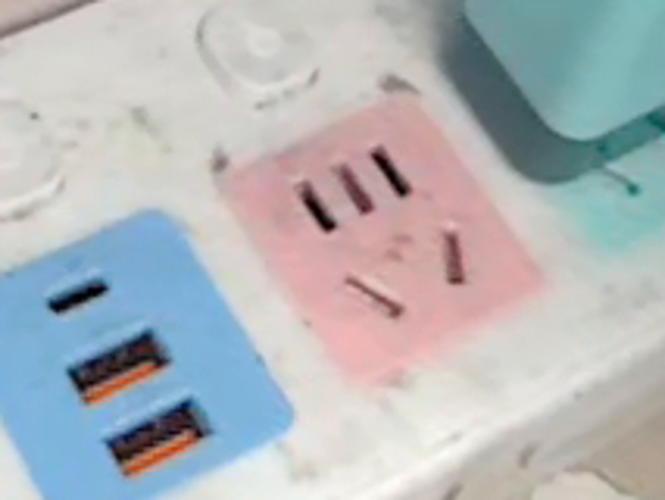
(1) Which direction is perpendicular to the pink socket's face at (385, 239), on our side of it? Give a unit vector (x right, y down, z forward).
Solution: x=0.21, y=-0.54, z=-0.82
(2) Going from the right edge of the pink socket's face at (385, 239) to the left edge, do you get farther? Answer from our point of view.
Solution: no
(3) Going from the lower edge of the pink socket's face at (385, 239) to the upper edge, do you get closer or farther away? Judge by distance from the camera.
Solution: farther away
